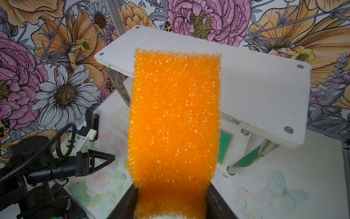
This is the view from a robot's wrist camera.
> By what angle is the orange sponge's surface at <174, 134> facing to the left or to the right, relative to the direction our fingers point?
right by 3 deg
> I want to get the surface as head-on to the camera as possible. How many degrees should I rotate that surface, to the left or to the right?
turn it left by 5 deg
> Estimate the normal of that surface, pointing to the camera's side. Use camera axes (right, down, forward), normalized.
(0.09, -0.18, -0.98)
